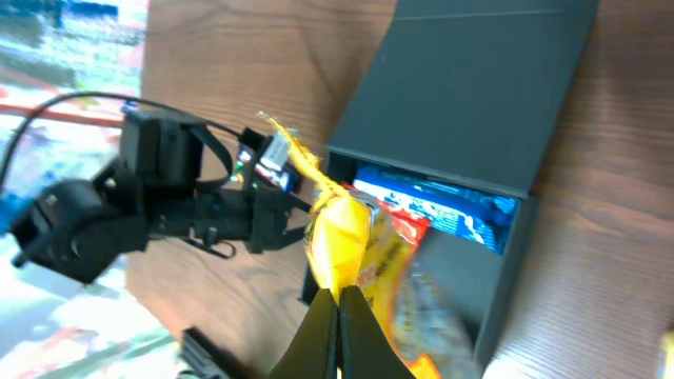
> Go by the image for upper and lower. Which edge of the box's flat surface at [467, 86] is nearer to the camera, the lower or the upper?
lower
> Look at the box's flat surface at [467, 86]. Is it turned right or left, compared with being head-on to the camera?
left
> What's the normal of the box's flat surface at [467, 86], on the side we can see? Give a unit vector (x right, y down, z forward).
(-0.48, -0.41, -0.78)
